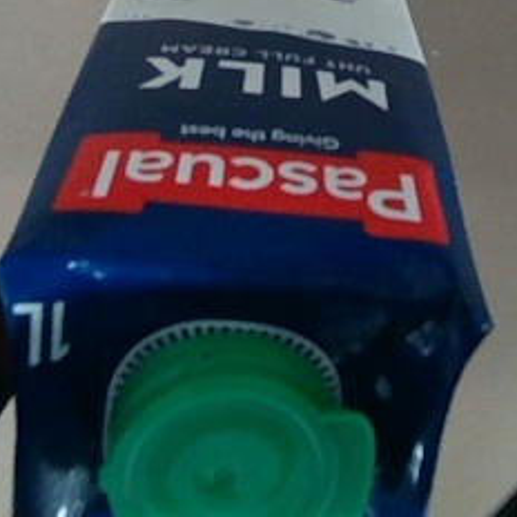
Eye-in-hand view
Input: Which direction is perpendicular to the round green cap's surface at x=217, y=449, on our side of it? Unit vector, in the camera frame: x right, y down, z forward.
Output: (0.01, 0.48, -0.88)
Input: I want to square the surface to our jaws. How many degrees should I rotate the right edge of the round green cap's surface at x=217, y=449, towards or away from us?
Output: turn it towards us by 4°
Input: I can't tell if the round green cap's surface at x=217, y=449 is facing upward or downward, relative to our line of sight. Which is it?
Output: down
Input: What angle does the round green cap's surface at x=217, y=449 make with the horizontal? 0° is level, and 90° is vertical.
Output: 10°
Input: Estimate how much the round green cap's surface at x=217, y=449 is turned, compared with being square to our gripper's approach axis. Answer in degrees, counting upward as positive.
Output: -7
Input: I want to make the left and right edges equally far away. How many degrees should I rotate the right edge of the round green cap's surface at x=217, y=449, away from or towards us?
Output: turn it away from us by 2°
